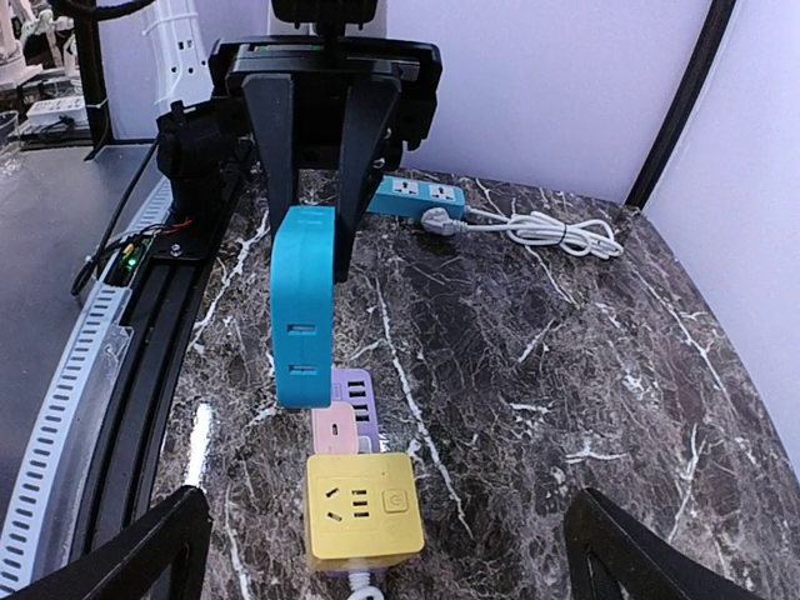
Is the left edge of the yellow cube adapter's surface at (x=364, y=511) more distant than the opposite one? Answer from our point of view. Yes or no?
no
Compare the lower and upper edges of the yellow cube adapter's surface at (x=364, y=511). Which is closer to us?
lower
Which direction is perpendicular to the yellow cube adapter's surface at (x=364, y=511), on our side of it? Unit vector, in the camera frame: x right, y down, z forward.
x=0.21, y=-0.68, z=-0.70
